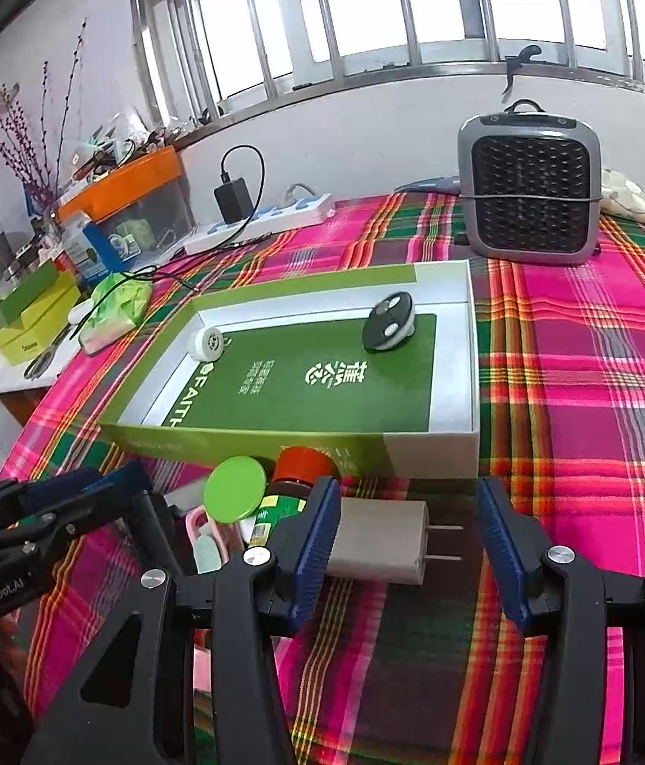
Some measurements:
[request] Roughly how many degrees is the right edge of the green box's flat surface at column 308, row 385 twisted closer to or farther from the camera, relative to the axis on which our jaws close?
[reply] 8 deg closer to the camera
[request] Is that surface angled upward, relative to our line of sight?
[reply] yes
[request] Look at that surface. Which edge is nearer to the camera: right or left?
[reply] the right edge
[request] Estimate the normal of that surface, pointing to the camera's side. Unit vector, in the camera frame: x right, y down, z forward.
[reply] (-0.30, -0.69, -0.66)
